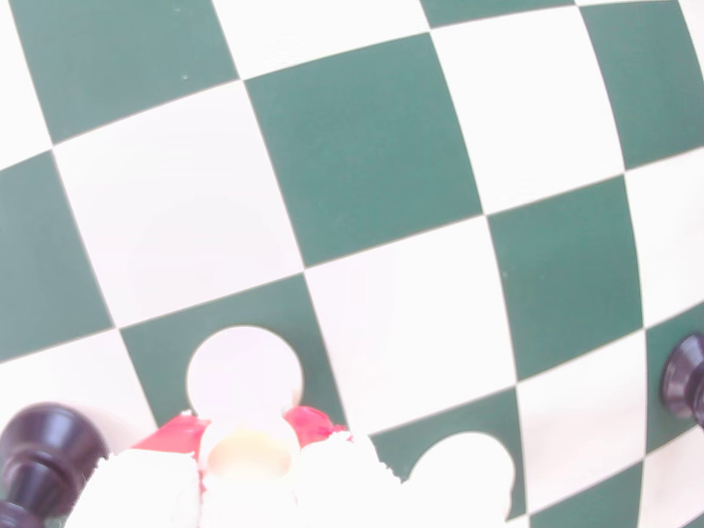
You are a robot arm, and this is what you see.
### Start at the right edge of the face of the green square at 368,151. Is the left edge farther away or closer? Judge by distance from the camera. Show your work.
Normal (right, down, forward): x=0.15, y=0.21, z=-0.97
Result: Closer

